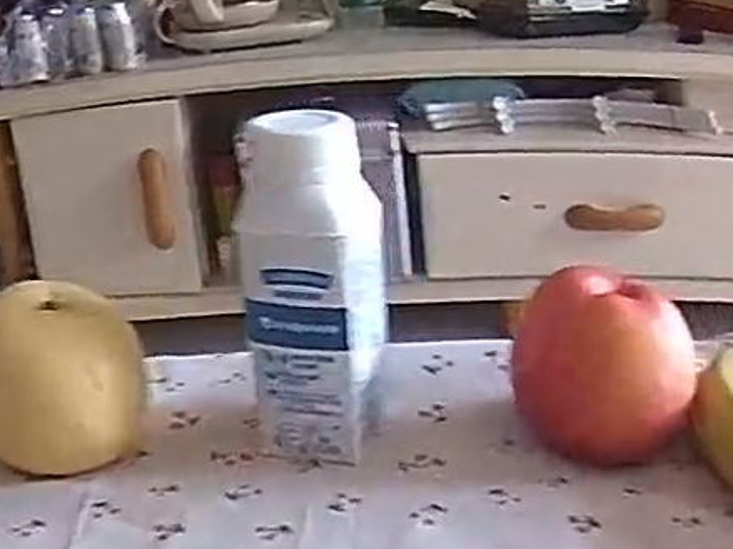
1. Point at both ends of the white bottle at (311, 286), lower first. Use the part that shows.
(323, 464) and (294, 109)
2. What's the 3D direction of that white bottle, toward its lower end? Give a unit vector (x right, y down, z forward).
[0.04, 0.96, 0.27]
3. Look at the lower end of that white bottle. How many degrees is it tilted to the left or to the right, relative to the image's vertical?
5° right
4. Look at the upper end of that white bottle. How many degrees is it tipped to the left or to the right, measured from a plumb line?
2° right
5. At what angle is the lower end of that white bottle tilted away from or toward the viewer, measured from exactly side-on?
17° away
